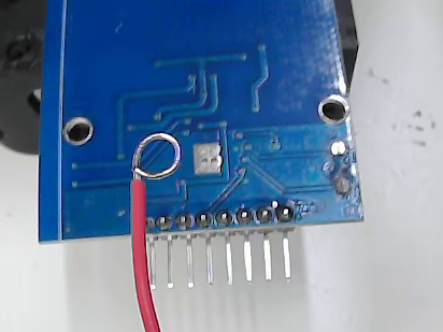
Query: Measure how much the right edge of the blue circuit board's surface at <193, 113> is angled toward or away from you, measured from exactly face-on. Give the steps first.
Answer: Normal (right, down, forward): (-0.08, -0.31, -0.95)
Result: toward me by 7 degrees
